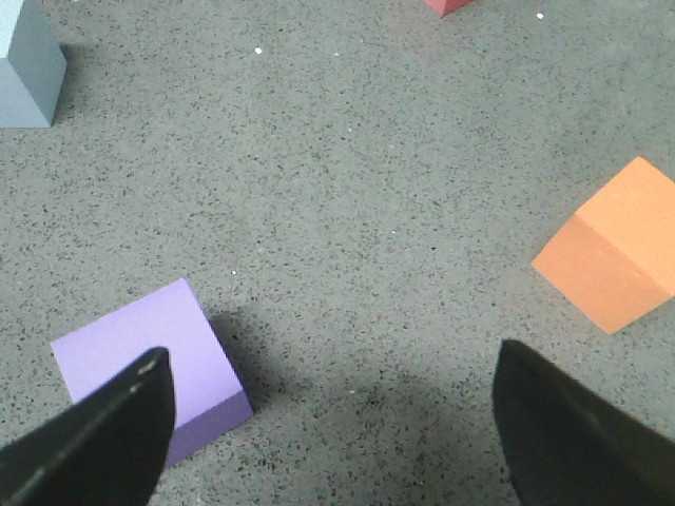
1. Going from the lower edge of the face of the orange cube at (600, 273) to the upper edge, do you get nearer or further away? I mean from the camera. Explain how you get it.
Normal (right, down, forward): (-0.75, 0.55, -0.35)
Result: Nearer.
